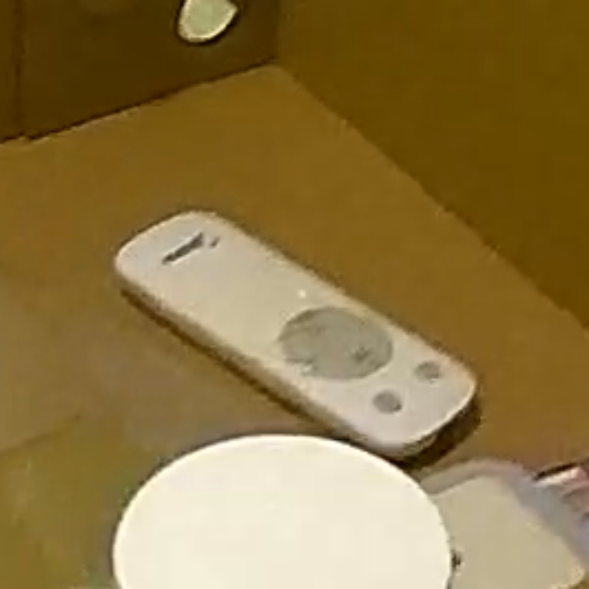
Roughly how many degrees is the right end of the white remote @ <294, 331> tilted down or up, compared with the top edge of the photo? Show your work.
Ends: right <452, 437>; left <136, 223>
Result: 34° down
